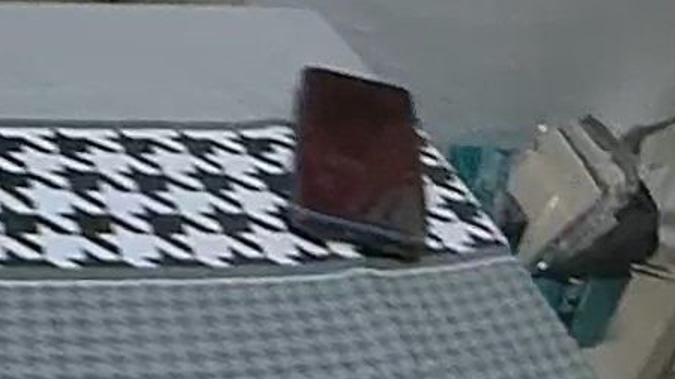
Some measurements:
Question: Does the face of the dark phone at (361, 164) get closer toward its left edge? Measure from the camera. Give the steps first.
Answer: Normal (right, down, forward): x=0.27, y=-0.81, z=-0.53
Result: yep

